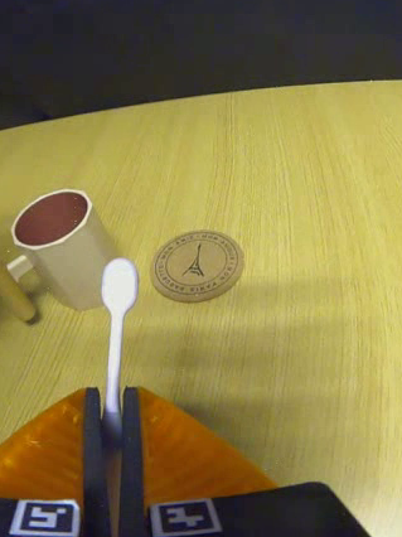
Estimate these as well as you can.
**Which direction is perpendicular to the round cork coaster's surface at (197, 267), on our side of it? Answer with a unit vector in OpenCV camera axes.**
(-0.20, -0.59, -0.78)

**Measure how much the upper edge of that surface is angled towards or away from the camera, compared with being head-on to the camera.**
37° away.

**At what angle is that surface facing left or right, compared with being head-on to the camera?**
15° left.

